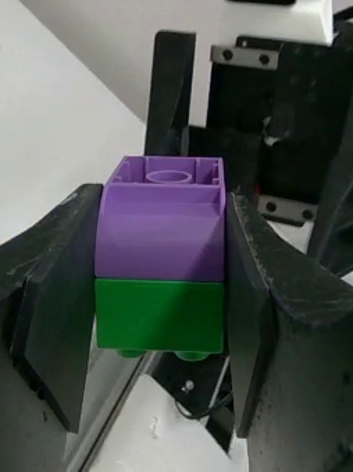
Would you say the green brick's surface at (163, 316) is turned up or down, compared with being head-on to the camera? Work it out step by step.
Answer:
Normal (right, down, forward): x=-0.05, y=0.40, z=-0.91
Result: Down.
